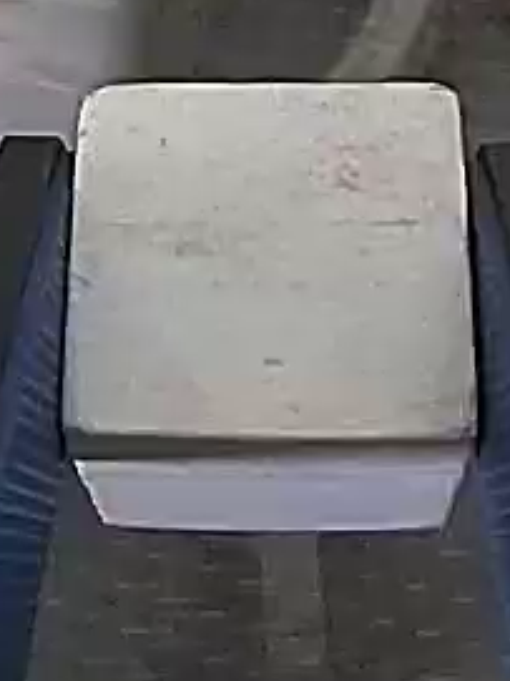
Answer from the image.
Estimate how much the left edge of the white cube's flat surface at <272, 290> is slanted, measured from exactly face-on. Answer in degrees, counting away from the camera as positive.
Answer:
6
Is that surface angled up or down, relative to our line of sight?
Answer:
Up.
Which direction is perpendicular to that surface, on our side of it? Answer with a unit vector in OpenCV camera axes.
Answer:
[-0.11, -0.29, -0.95]
